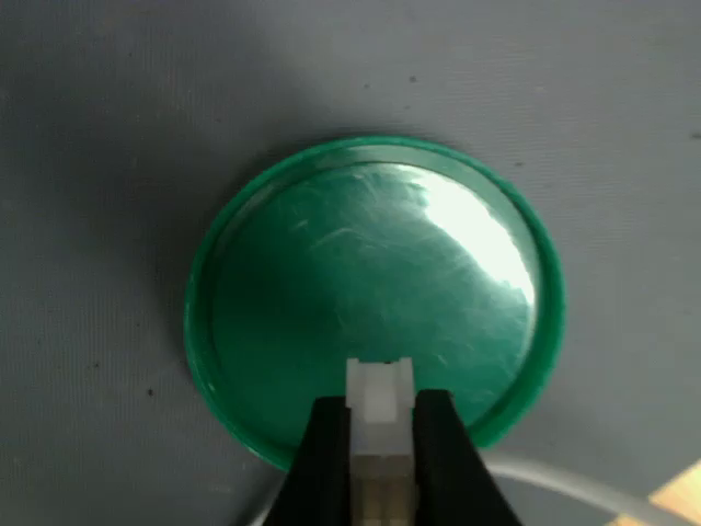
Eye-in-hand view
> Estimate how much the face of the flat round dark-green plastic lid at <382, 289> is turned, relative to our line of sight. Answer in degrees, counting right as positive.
5
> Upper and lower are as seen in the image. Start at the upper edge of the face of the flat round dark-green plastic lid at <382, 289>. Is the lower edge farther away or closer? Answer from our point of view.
Farther away.
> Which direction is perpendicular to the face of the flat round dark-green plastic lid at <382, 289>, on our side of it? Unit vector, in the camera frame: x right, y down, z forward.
[0.04, 0.32, -0.95]
